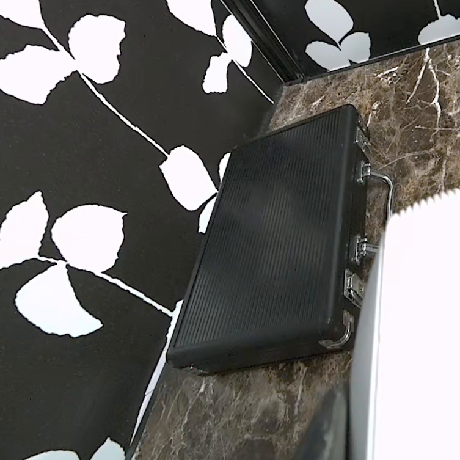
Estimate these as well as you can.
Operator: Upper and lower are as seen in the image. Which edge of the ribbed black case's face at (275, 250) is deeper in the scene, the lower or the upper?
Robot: upper
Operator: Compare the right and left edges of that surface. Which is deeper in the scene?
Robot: left
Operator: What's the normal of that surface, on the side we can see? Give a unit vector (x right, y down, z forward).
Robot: [-0.64, -0.51, -0.57]
